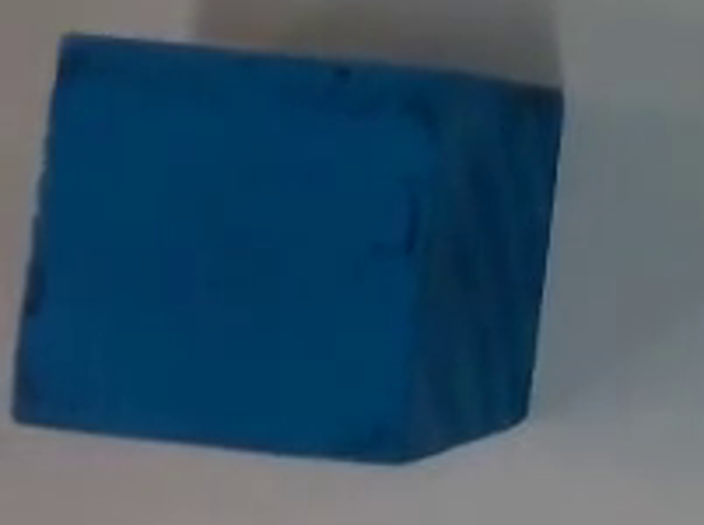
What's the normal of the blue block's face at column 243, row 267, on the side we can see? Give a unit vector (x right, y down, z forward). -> x=-0.38, y=0.00, z=-0.93
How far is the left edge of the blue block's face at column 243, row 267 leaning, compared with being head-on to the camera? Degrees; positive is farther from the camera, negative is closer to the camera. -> 25
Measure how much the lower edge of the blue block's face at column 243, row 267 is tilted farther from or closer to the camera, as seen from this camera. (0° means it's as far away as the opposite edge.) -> 0 degrees
